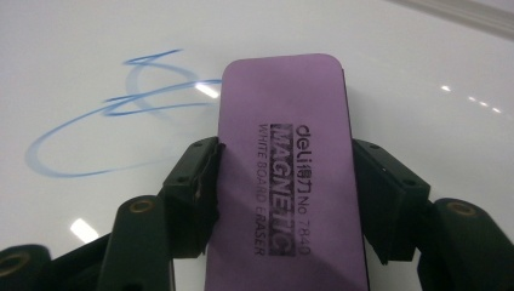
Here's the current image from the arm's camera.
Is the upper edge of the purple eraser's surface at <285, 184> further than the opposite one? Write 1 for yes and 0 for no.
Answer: 1
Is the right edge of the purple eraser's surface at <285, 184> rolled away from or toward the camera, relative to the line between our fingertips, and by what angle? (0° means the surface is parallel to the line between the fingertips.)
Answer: toward the camera by 7 deg
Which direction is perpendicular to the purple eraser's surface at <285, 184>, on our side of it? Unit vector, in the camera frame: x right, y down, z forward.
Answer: (-0.12, -0.29, -0.95)
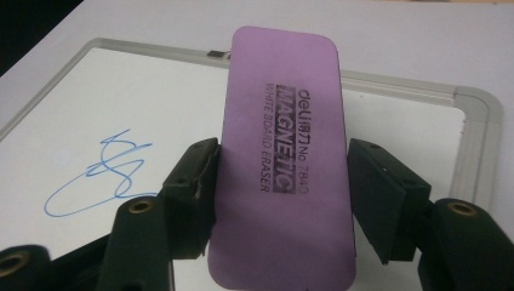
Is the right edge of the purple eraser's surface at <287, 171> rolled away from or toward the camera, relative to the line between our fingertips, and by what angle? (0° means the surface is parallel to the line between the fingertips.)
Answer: away from the camera by 2 deg
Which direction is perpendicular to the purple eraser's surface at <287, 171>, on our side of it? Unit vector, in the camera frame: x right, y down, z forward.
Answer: (0.04, -0.32, -0.95)
